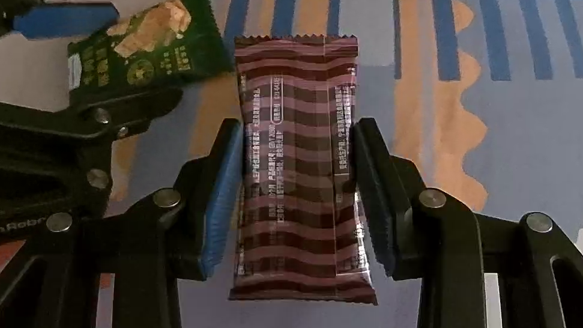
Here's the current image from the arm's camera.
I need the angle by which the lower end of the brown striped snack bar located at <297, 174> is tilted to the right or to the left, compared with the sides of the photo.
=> Right by 4 degrees
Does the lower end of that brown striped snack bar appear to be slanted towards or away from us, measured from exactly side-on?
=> Towards
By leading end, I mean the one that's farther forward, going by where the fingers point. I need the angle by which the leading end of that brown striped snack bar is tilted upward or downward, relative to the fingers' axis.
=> Up by 41 degrees
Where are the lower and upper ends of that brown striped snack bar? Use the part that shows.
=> <306, 309> and <289, 36>
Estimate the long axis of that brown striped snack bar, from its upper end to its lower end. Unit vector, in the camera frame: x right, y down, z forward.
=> x=0.05, y=0.97, z=-0.24
